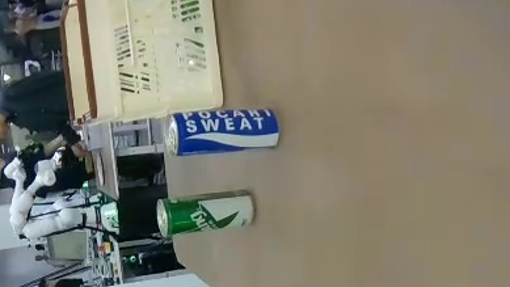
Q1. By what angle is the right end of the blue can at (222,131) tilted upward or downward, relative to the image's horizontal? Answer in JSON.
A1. {"direction": "up", "degrees": 6}

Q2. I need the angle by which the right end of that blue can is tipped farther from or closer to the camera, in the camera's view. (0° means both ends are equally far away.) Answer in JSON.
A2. {"direction": "farther", "degrees": 19}

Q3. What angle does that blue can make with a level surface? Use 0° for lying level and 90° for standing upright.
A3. 86 deg

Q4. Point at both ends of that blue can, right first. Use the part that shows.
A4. (278,126) and (165,138)

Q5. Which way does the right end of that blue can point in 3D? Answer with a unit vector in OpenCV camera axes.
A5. x=0.92, y=-0.11, z=0.37

